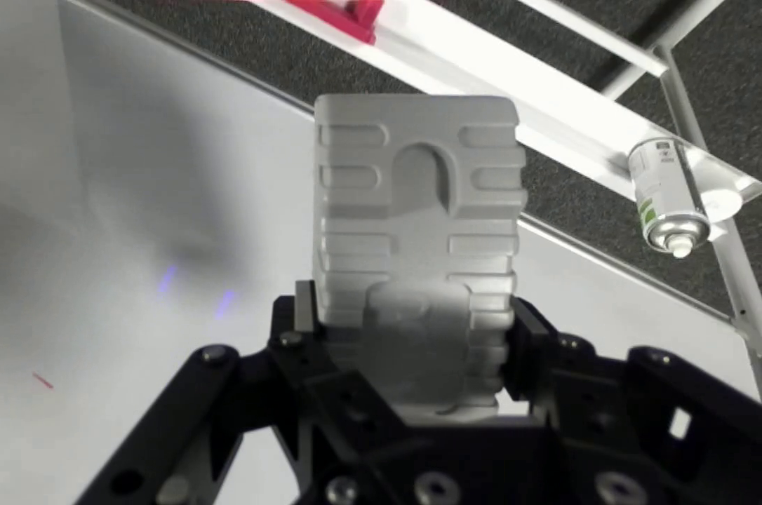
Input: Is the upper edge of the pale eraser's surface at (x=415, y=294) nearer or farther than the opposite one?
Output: nearer
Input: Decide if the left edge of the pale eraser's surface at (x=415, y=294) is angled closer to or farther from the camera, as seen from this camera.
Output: closer
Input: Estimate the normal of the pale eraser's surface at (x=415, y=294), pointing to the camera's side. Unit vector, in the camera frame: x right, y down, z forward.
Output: [0.18, 0.23, -0.96]
